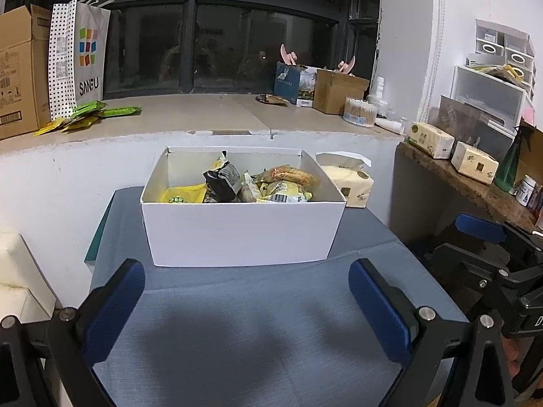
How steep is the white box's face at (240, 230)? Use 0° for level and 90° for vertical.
90 degrees
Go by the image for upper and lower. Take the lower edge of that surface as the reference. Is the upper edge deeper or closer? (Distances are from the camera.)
Closer
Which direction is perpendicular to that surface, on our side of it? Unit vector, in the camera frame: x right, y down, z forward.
(0.20, 0.56, -0.80)
